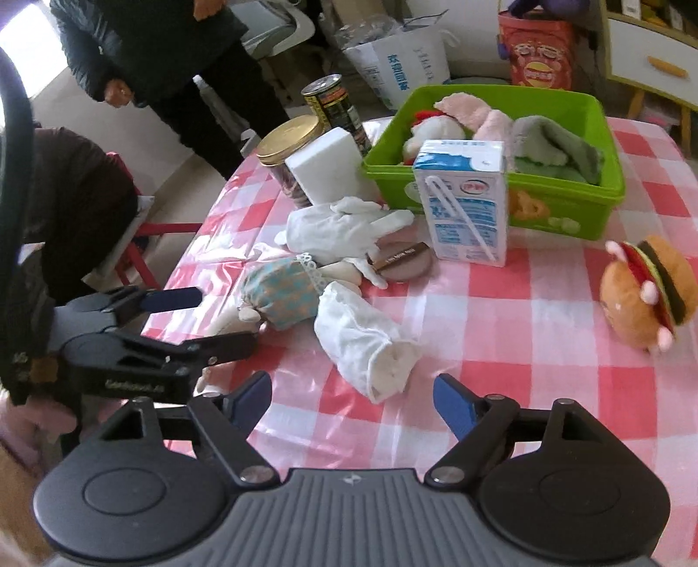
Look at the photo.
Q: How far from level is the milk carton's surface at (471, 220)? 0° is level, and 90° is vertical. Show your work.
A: Normal (right, down, forward): (-0.36, 0.82, -0.45)
Up: (-0.37, -0.56, -0.74)
Result: 89 degrees
